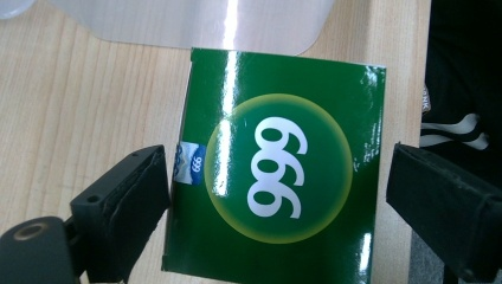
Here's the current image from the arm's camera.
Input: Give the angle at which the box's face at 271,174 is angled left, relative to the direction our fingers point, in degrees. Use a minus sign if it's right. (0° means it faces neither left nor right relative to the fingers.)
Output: 4
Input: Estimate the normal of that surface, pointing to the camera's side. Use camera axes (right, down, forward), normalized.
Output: (-0.07, -0.09, -0.99)
